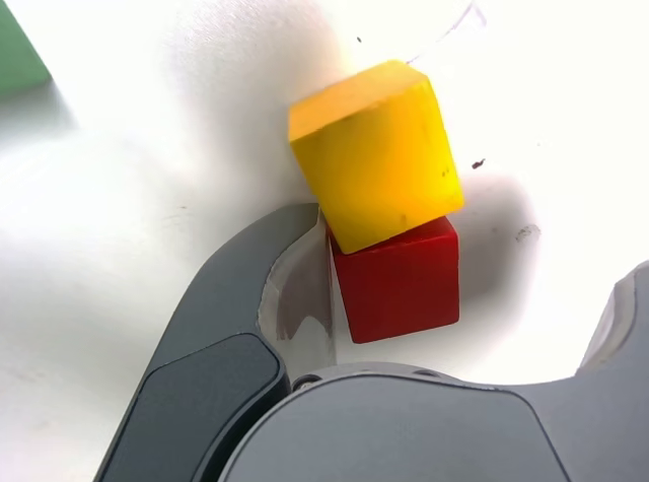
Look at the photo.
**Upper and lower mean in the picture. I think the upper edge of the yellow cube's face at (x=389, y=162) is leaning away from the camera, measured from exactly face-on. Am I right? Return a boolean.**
false

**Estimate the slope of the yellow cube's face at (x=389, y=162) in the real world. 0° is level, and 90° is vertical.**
6°

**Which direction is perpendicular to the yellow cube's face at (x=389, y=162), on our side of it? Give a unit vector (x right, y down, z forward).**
[0.06, 0.43, -0.90]

